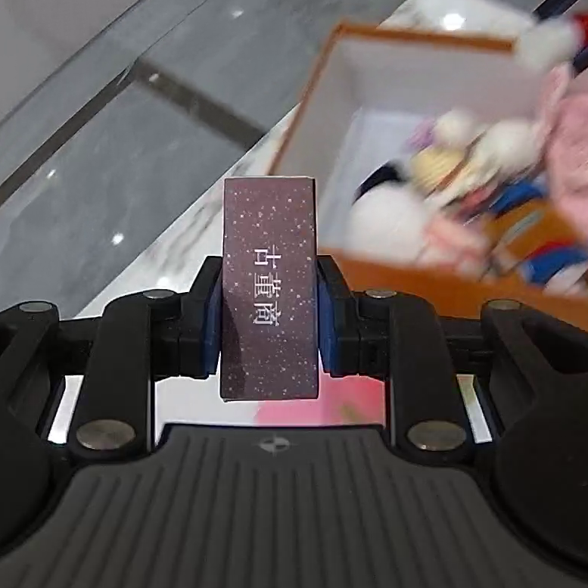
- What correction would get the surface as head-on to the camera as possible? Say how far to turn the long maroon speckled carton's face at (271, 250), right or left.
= turn it left by 1°
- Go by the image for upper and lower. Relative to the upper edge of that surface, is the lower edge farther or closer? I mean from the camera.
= closer
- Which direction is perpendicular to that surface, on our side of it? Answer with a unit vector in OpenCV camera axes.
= x=0.05, y=-0.16, z=-0.99
